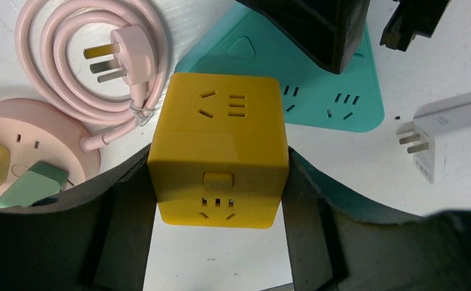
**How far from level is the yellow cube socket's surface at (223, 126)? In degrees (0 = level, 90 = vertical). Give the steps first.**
Normal (right, down, forward): (0.06, -0.62, -0.78)
Up: (0.02, 0.58, -0.81)
Result: 74 deg

